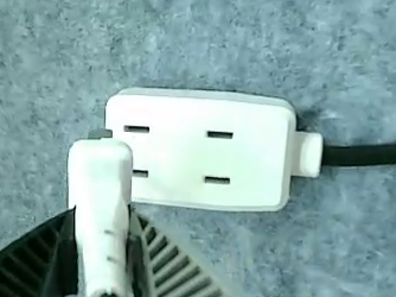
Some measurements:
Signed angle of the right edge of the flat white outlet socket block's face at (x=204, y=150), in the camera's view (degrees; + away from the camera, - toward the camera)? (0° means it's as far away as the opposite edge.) -7
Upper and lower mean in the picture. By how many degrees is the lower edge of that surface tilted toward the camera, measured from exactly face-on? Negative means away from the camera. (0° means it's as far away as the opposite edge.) -12
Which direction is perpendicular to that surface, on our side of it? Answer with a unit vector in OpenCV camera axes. x=-0.13, y=0.21, z=-0.97
